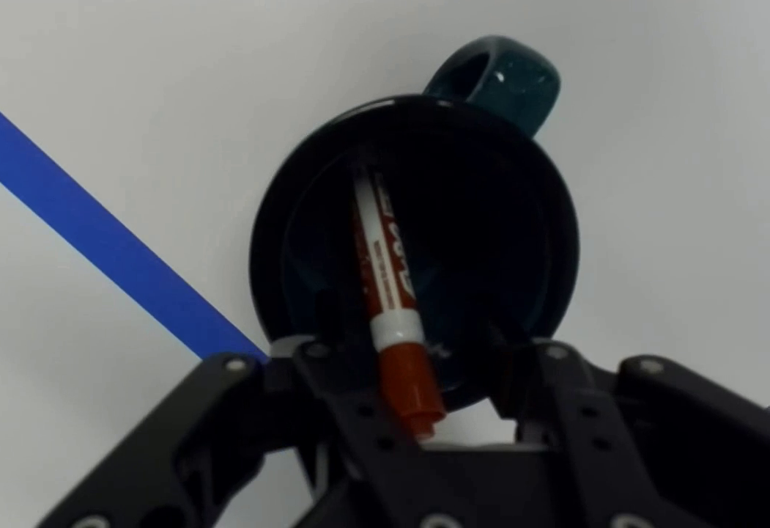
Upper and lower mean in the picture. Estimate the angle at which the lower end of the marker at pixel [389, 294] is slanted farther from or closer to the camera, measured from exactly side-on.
29 deg closer
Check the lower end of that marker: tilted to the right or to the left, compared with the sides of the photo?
right
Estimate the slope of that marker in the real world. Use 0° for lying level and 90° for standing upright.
47 deg
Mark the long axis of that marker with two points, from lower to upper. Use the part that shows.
[420, 439] and [359, 155]
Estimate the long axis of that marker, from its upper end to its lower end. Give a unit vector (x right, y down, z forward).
[0.18, 0.85, -0.50]
